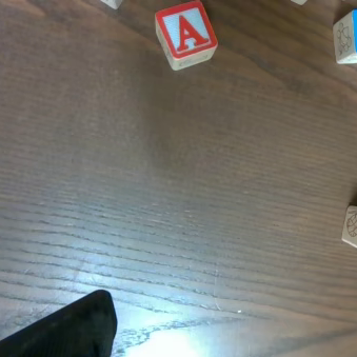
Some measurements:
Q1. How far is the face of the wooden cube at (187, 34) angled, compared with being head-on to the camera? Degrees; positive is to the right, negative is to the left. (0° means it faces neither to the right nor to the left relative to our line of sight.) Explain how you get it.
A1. Normal (right, down, forward): (0.01, 0.11, -0.99)
Result: 3

